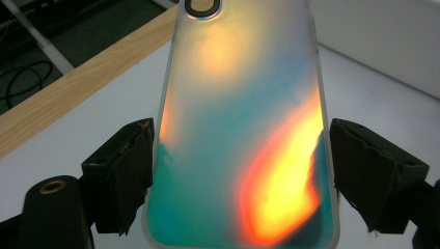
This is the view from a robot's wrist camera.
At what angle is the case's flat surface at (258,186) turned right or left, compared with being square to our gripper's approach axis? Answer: 1 degree left
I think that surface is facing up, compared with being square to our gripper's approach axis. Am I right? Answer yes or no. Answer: yes
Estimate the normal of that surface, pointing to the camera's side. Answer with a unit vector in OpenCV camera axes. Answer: x=-0.01, y=-0.20, z=-0.98
